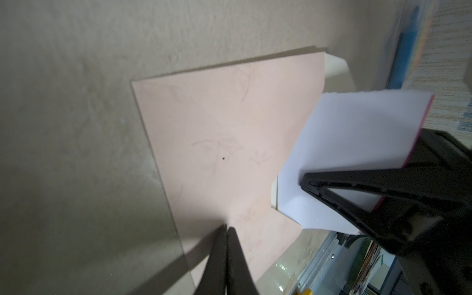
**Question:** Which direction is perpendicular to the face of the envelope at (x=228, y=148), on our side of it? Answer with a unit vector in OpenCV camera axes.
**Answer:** [0.63, 0.32, -0.71]

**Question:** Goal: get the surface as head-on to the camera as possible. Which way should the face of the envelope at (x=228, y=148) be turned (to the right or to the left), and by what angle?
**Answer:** turn it to the left by 39°

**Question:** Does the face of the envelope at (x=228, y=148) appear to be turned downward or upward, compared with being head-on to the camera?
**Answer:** downward

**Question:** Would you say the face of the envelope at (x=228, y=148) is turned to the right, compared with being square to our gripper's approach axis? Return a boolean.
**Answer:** true

